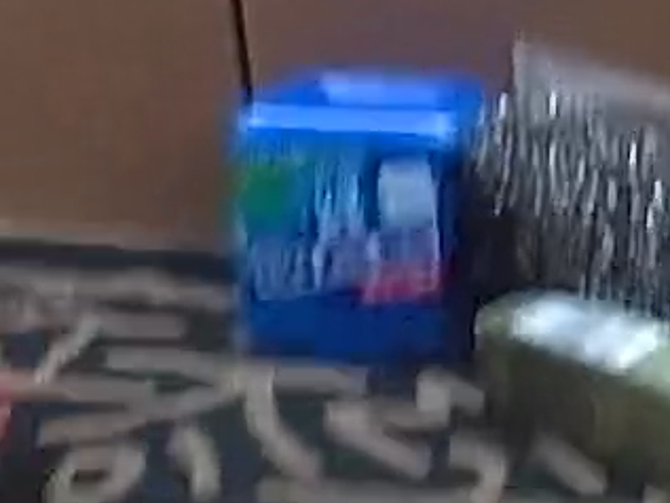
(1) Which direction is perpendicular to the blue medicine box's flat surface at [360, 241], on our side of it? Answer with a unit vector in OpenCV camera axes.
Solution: x=-0.35, y=0.31, z=-0.88
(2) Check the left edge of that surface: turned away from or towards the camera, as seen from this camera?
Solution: away from the camera
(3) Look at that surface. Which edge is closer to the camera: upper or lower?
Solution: the upper edge
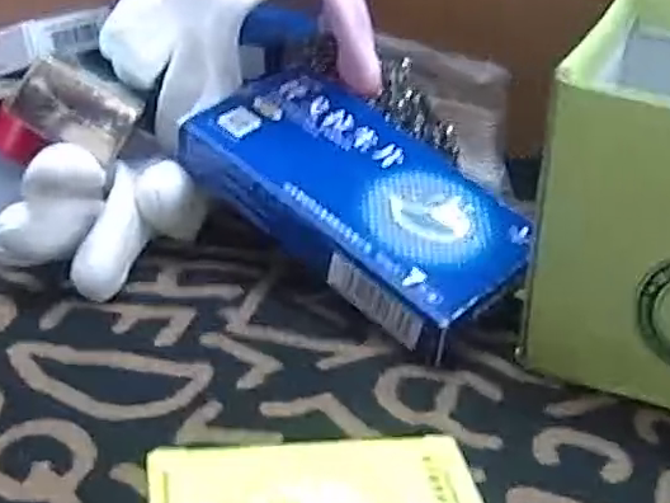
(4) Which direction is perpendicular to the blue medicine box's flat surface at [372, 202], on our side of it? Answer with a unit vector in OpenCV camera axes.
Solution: x=0.16, y=-0.66, z=-0.73
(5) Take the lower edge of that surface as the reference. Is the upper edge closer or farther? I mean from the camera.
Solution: farther
